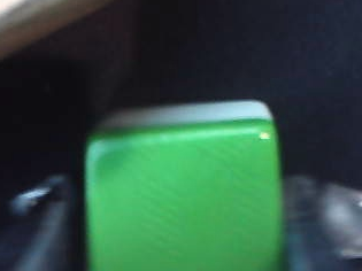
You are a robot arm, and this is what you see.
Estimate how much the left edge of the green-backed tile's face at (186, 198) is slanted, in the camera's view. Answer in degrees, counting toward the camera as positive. -6
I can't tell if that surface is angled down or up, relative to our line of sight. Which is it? down
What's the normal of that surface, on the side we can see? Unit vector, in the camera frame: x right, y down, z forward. [-0.12, 0.17, -0.98]
